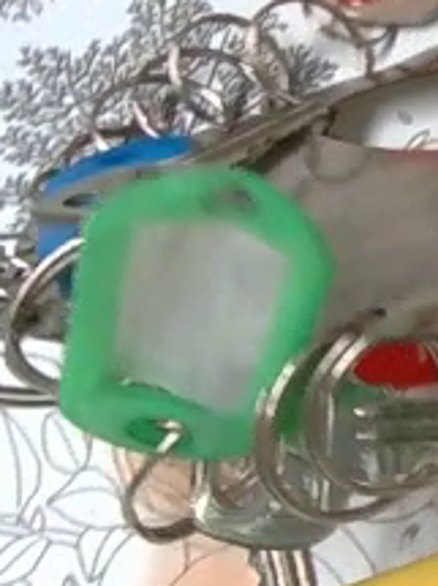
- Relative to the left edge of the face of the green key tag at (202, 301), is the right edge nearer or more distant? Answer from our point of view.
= nearer
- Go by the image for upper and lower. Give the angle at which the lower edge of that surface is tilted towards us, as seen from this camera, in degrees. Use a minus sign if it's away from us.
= -42
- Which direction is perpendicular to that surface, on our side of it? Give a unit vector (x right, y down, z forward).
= (-0.24, 0.64, -0.73)
